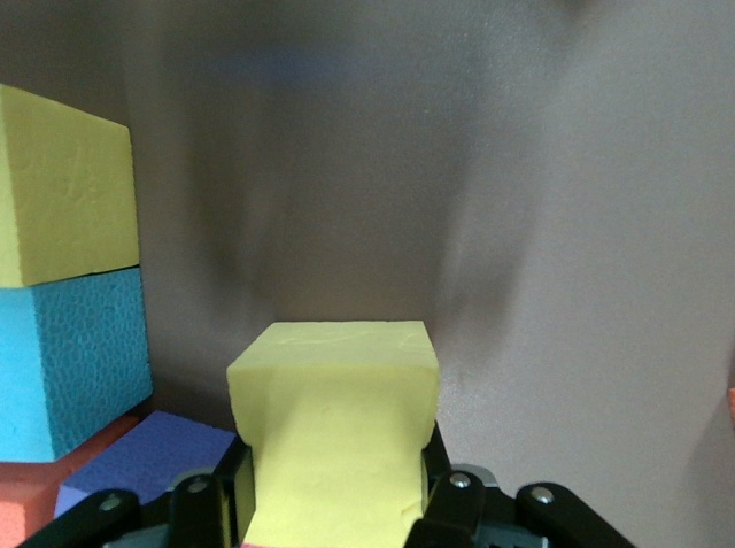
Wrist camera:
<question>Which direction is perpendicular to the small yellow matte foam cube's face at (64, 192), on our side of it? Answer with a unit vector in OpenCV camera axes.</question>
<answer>(1.00, 0.00, -0.07)</answer>
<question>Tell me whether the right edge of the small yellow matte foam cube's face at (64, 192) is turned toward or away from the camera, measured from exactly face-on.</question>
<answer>Away.</answer>
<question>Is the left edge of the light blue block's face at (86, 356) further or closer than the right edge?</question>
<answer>Closer.</answer>
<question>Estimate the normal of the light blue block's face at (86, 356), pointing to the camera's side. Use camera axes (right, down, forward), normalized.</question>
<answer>(0.99, -0.03, -0.10)</answer>
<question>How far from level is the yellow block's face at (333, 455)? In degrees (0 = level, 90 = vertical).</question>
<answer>1°.</answer>
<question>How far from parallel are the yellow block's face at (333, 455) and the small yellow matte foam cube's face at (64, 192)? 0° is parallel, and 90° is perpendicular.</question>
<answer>90°.</answer>
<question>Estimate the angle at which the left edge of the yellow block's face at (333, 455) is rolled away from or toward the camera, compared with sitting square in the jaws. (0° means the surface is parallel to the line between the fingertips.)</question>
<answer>4° away.</answer>
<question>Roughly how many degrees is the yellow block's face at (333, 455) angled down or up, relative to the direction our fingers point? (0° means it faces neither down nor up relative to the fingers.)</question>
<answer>1° down.</answer>
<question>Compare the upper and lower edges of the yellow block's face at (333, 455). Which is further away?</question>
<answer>Lower.</answer>
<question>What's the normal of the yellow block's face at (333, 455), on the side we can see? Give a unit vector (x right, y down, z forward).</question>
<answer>(-0.07, 0.13, -0.99)</answer>
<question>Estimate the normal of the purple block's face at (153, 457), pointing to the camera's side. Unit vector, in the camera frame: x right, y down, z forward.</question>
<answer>(0.20, -0.97, -0.12)</answer>
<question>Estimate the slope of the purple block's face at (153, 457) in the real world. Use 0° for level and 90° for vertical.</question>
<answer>89°.</answer>
